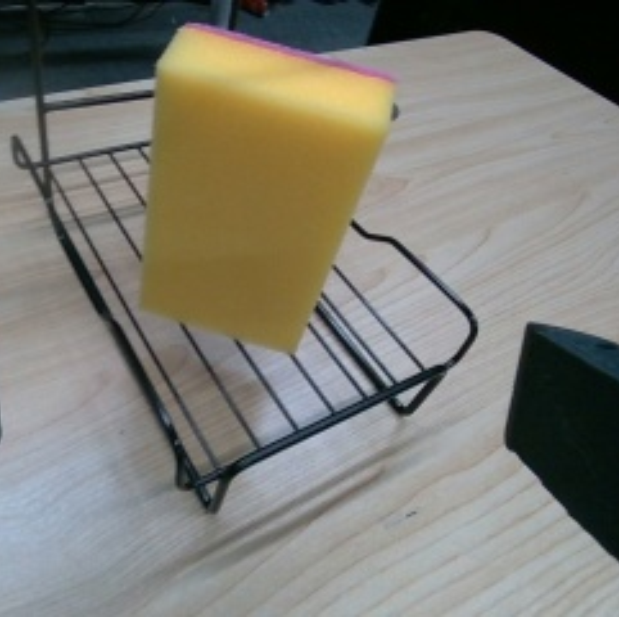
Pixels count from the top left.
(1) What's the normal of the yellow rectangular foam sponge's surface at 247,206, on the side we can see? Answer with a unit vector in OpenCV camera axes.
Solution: x=-0.11, y=0.69, z=-0.72
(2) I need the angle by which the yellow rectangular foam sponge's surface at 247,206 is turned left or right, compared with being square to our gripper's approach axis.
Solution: left by 16°
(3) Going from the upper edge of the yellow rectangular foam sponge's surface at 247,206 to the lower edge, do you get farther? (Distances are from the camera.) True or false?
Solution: true
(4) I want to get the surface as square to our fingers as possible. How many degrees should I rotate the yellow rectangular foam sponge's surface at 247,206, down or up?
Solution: turn it up by 28°
